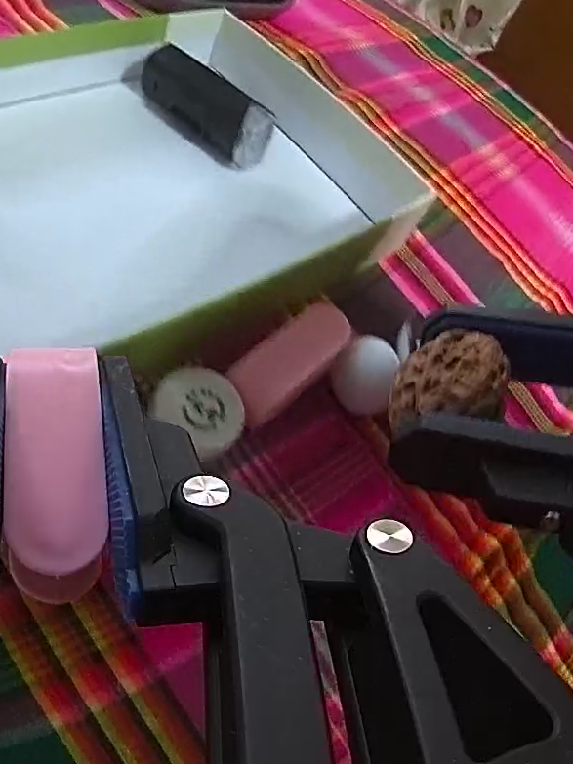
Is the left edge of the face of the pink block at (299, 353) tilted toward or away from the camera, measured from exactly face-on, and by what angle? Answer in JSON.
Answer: {"direction": "toward", "degrees": 29}
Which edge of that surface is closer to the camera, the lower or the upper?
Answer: Lower
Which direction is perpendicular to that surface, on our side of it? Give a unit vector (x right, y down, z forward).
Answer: [0.43, -0.36, -0.83]
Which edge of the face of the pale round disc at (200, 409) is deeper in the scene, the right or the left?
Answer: Right
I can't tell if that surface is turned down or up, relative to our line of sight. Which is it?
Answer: Up
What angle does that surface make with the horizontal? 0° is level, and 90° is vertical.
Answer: 3 degrees
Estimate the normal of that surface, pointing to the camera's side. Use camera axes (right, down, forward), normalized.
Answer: [0.43, -0.44, -0.79]
